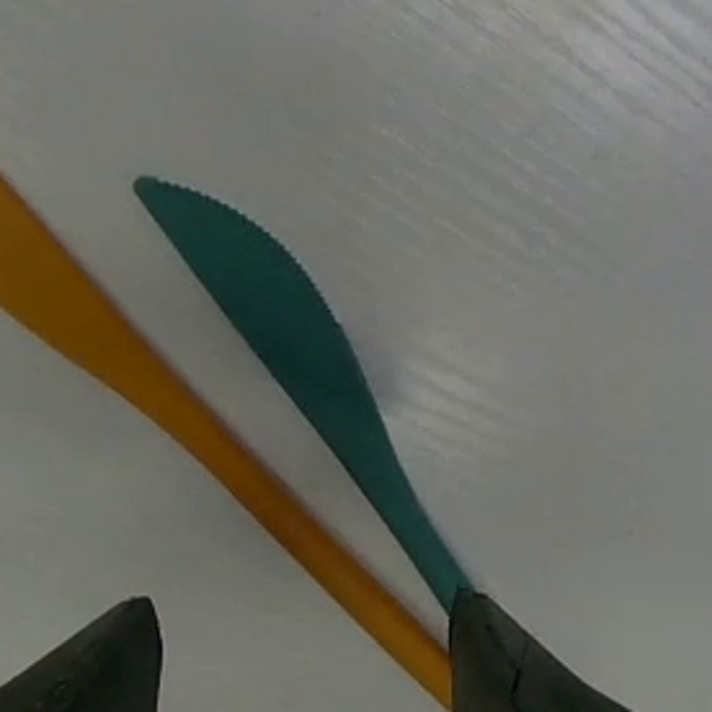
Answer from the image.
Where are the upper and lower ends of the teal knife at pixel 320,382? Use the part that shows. 168,157 and 466,598
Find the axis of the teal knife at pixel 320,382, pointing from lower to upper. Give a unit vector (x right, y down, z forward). (-0.49, -0.76, -0.43)
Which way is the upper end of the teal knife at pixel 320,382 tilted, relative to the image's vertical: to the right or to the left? To the left.
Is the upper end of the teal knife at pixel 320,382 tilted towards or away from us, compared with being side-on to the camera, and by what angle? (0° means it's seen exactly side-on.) Towards us by 28 deg.
